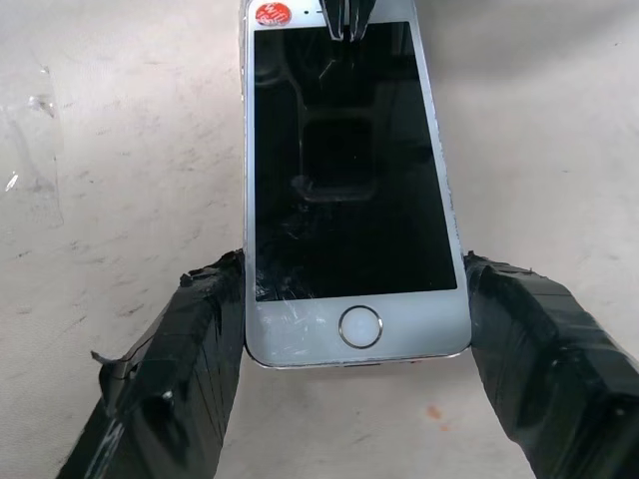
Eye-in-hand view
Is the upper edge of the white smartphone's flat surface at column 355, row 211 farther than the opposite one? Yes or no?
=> yes
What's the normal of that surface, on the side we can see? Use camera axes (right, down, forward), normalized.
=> x=-0.02, y=-0.31, z=-0.95
